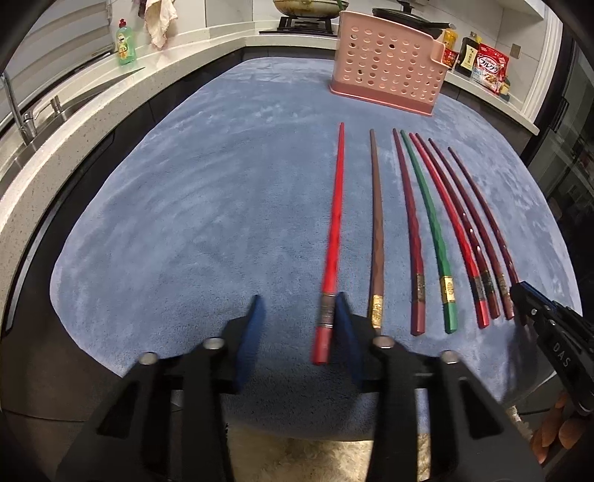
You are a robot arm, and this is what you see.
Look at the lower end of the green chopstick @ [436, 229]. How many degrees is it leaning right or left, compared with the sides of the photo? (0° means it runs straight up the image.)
14 degrees right
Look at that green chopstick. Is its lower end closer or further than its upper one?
Closer
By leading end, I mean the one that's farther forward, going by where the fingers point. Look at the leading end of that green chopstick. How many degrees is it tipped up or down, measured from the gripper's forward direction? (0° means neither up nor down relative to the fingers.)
41 degrees up
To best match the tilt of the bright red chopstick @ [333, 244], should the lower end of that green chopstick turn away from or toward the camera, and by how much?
0 degrees
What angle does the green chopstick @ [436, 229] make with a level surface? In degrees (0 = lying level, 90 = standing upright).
0 degrees
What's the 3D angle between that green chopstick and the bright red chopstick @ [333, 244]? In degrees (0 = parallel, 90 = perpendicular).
1 degree
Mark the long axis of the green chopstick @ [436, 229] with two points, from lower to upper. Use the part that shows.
[451, 333] and [401, 130]
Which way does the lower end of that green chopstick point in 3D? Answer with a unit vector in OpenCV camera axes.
(-0.14, 0.82, -0.55)
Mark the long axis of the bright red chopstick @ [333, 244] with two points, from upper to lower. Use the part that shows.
[341, 122] and [318, 364]
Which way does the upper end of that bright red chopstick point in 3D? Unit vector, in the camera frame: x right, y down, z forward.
(0.17, -0.82, 0.54)
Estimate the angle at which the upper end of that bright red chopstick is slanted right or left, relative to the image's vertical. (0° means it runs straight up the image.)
5 degrees right
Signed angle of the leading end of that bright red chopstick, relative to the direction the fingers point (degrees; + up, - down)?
41
